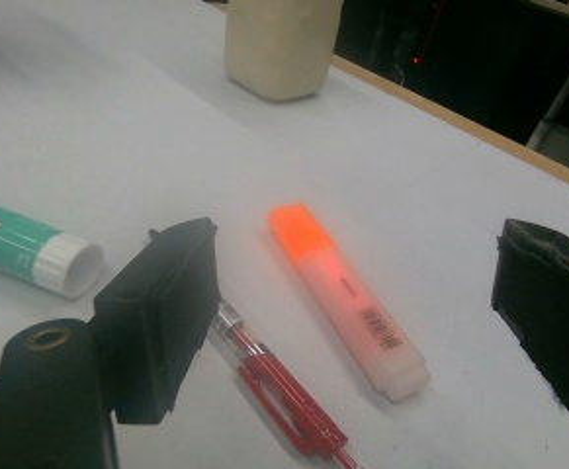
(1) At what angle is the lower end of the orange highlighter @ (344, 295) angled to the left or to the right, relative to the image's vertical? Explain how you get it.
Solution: Ends: lower (413, 394); upper (281, 204)
Result: 35° to the right
